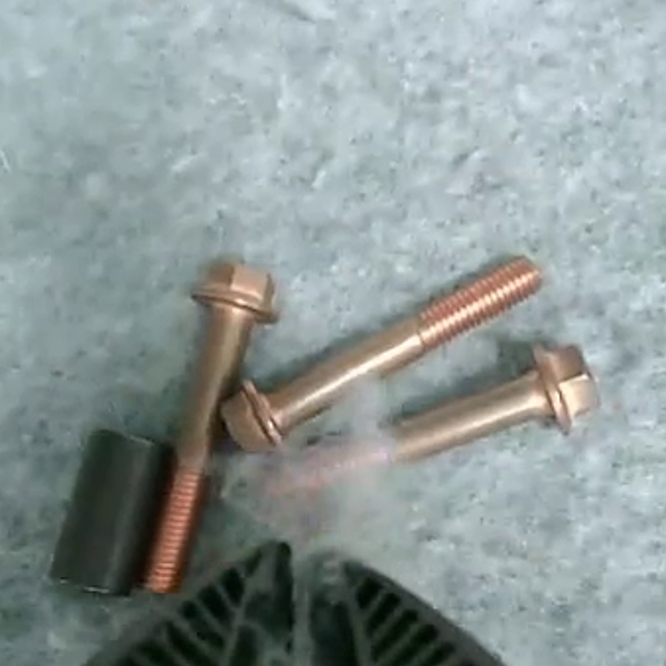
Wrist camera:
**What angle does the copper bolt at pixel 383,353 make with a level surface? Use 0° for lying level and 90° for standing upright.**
0 deg

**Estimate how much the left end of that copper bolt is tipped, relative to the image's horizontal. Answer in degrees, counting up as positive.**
-29

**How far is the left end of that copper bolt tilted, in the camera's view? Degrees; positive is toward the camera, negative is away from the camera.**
2

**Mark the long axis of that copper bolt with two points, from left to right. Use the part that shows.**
231,435 and 538,268

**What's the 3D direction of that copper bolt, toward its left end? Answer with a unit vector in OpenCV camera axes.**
[-0.88, 0.48, 0.00]

